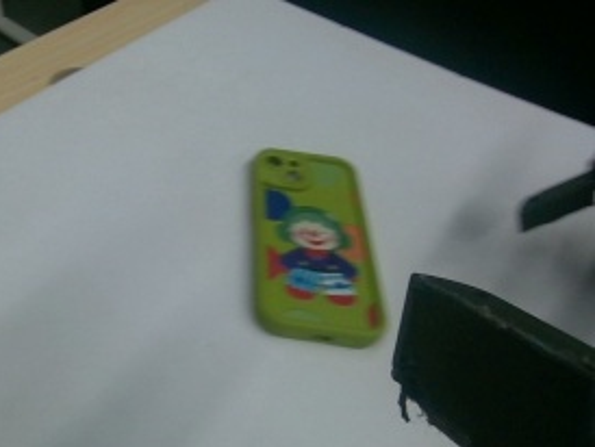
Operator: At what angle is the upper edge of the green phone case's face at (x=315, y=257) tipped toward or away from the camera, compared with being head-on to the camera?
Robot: away from the camera by 39 degrees
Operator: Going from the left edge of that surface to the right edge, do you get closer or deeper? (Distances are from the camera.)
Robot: deeper
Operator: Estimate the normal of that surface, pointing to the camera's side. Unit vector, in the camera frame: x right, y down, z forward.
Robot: x=0.31, y=-0.65, z=-0.70
